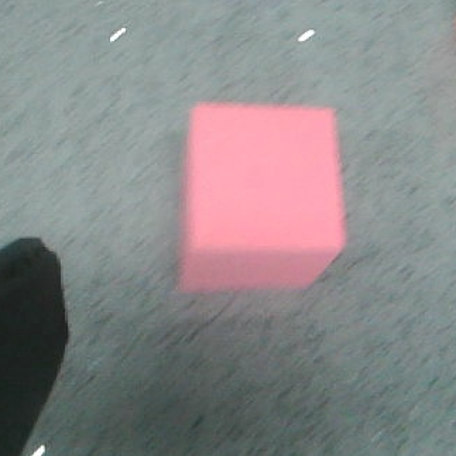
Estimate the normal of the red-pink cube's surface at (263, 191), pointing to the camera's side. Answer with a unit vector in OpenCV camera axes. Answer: [0.11, -0.30, -0.95]
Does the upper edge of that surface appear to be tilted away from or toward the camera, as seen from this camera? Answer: away from the camera
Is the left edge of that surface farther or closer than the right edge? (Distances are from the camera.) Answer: closer
